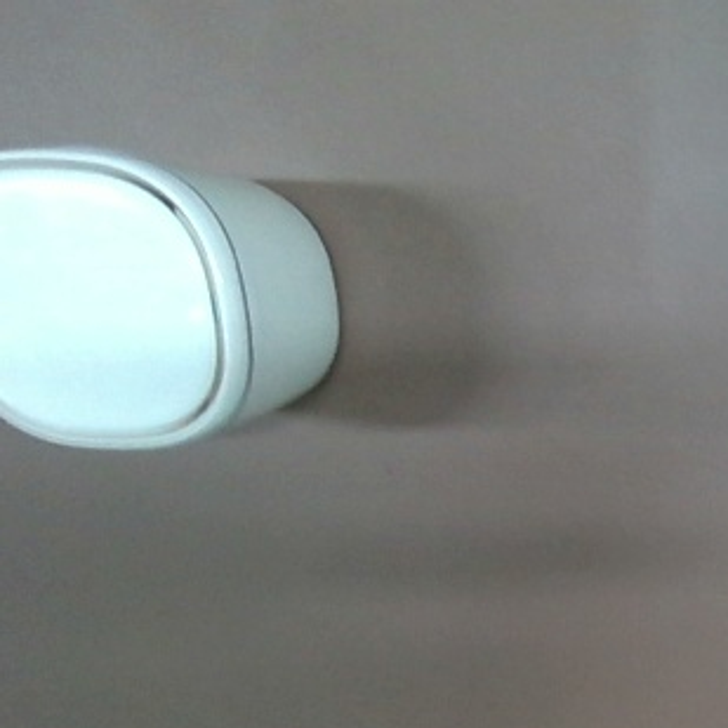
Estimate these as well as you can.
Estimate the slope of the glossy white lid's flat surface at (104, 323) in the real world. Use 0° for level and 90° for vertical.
1 deg
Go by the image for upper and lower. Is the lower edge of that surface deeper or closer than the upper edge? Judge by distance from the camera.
deeper
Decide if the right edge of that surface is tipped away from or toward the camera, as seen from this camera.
toward the camera
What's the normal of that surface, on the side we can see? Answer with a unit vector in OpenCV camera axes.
[-0.35, 0.15, -0.93]
